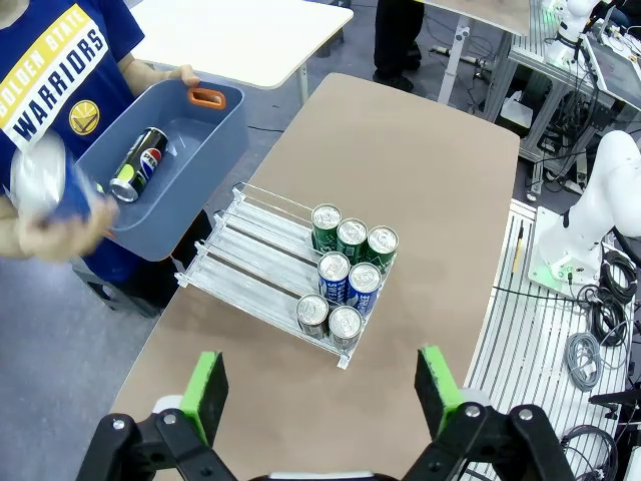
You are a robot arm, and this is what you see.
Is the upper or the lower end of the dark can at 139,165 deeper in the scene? the upper end
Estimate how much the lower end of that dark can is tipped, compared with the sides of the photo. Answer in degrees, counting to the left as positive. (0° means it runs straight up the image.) 31
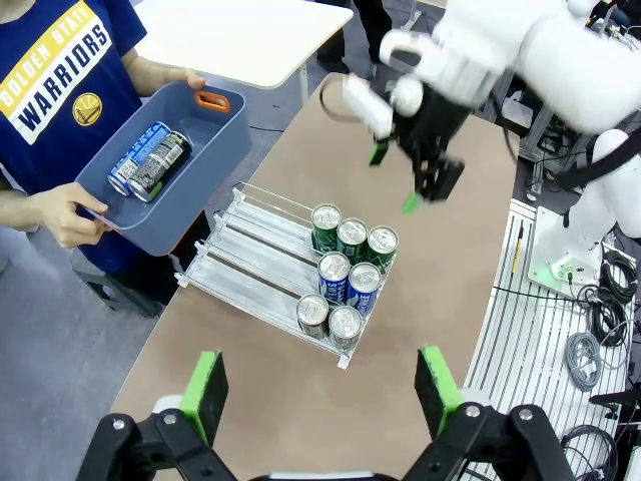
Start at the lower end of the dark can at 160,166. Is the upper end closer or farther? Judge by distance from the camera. farther
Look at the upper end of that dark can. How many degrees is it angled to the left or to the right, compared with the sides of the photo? 38 degrees to the right
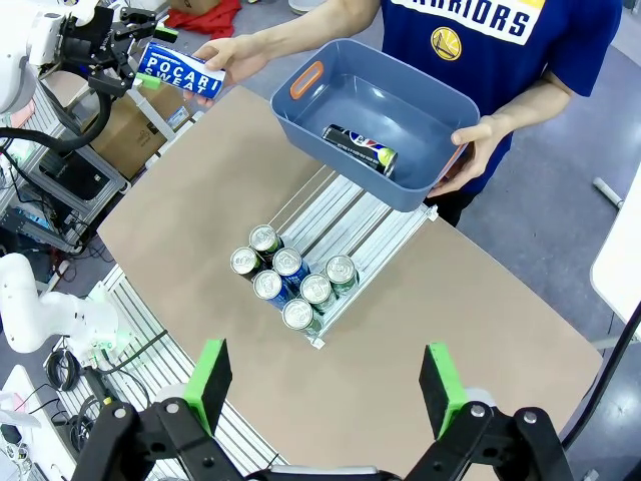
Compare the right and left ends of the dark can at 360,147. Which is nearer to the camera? the right end
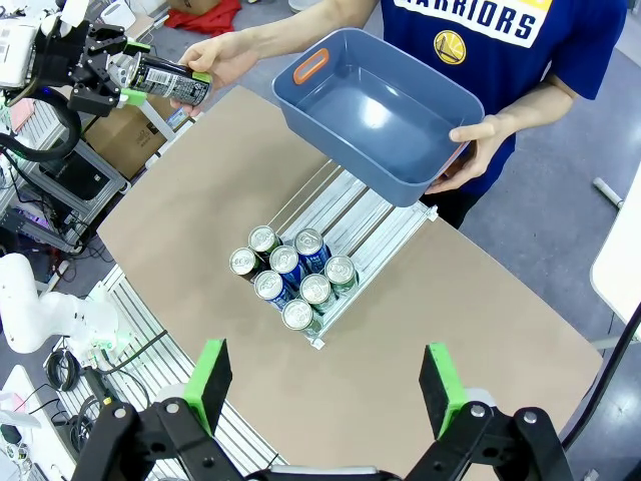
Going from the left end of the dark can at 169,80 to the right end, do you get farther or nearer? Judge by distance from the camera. farther
